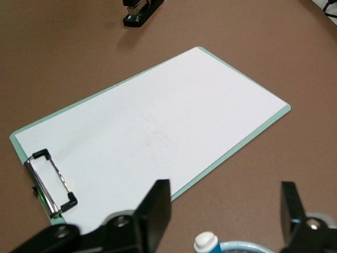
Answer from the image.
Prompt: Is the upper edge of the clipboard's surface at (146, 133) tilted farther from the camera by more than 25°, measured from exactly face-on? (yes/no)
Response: yes

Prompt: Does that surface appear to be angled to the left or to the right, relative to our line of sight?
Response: to the left

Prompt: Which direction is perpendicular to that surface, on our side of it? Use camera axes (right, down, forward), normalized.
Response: x=-0.15, y=-0.67, z=-0.73

